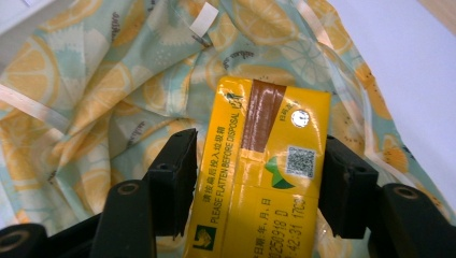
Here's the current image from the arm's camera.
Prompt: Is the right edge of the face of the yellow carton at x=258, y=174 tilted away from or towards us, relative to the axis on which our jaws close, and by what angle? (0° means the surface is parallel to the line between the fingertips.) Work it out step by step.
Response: Normal (right, down, forward): [0.02, -0.17, -0.98]
Line between the fingertips: [1.00, 0.01, 0.01]
Result: 0 deg

